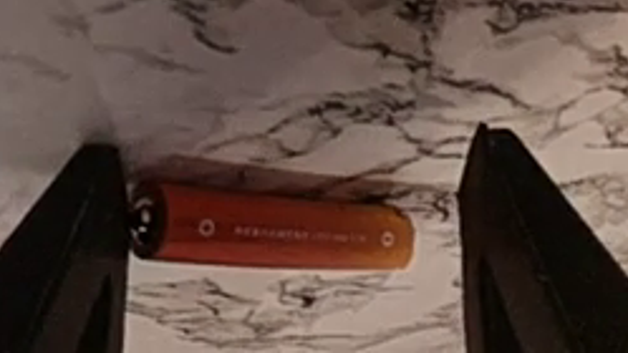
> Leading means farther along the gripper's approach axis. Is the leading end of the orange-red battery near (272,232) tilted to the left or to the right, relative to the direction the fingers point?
Right.
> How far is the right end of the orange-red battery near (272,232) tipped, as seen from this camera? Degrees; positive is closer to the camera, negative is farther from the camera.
-38
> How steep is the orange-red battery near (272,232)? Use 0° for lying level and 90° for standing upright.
0°.
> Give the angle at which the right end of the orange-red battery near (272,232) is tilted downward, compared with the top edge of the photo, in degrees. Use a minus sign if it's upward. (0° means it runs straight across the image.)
4
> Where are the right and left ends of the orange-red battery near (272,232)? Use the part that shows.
(413,237) and (132,219)
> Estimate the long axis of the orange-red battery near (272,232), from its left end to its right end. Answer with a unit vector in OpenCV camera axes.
(0.77, 0.08, 0.64)
